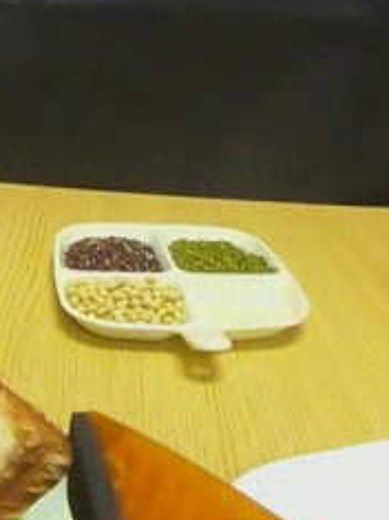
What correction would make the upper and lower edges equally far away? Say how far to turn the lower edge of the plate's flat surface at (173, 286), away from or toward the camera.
turn it 63° away from the camera

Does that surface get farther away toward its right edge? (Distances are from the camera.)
yes

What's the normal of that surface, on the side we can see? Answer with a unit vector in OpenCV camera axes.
(0.12, -0.90, -0.42)

